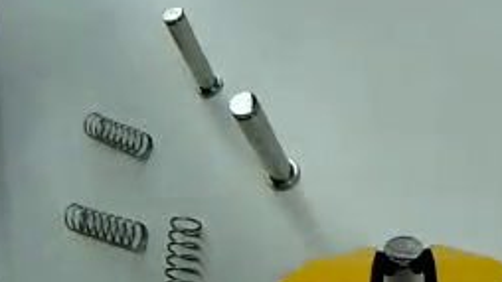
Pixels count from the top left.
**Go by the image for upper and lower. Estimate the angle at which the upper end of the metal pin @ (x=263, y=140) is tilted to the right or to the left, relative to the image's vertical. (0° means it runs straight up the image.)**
30 degrees left

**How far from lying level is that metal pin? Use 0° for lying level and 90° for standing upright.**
88 degrees

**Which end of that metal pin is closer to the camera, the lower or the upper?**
upper

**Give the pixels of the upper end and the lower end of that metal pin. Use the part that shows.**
(x=238, y=93) and (x=290, y=186)

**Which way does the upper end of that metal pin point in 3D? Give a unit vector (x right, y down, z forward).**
(-0.33, -0.55, -0.77)

